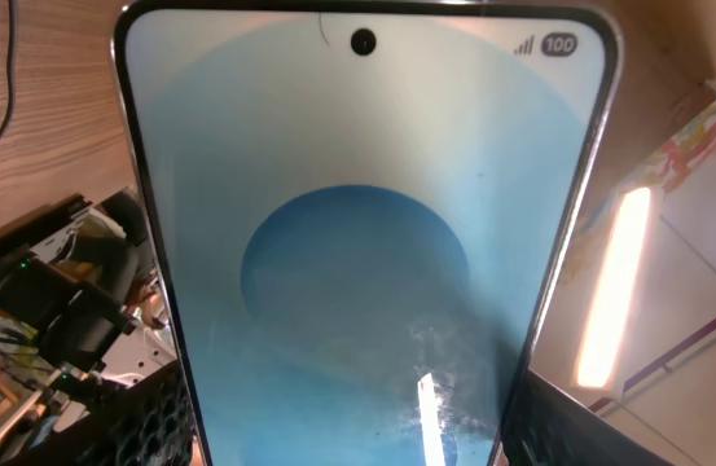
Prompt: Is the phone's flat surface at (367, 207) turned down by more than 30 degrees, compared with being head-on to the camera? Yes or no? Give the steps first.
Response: Normal (right, down, forward): (-0.01, 0.40, -0.92)
Result: no

